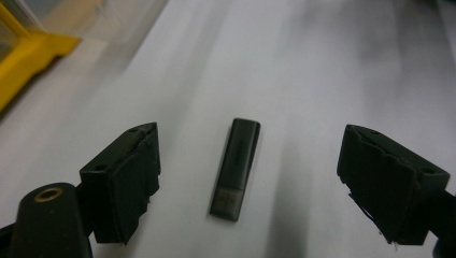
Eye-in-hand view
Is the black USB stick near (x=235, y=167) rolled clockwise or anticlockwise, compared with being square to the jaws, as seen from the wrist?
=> Clockwise
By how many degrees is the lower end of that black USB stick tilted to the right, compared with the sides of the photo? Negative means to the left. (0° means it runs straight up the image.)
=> -14
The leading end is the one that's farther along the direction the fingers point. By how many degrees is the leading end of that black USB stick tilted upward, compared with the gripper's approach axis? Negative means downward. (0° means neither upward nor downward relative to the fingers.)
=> 45
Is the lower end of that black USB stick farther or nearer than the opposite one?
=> Nearer
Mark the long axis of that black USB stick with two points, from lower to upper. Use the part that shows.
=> (x=223, y=218) and (x=247, y=119)
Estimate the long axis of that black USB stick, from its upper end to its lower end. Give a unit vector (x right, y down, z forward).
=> x=-0.24, y=0.86, z=-0.44
